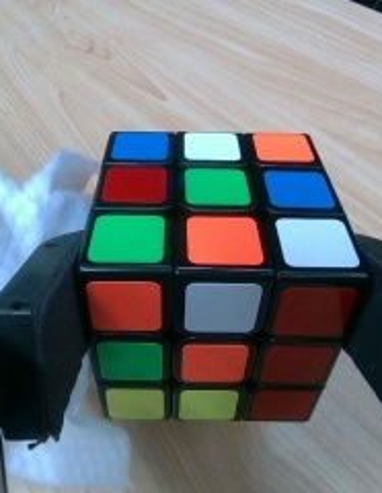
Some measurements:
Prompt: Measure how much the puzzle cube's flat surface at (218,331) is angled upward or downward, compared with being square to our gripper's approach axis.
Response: down by 20 degrees

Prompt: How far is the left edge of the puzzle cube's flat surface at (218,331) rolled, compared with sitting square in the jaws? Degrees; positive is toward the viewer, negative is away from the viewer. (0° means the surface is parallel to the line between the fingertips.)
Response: 0

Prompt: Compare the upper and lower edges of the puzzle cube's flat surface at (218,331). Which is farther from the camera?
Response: lower

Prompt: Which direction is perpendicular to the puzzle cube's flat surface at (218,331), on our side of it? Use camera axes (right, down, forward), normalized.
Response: x=0.04, y=0.61, z=-0.79

